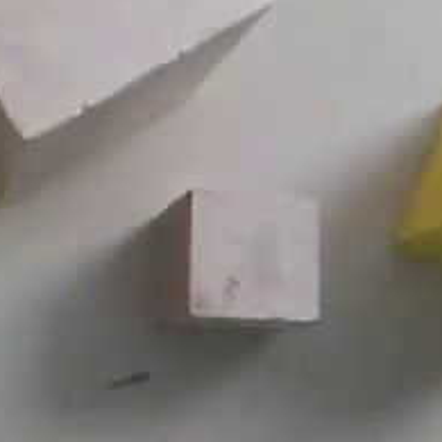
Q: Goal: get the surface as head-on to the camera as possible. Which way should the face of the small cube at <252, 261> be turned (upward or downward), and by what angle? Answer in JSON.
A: {"turn": "down", "degrees": 12}
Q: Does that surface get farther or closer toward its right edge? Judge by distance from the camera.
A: Farther.
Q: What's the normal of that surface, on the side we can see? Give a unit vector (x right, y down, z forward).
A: x=0.30, y=-0.23, z=-0.93
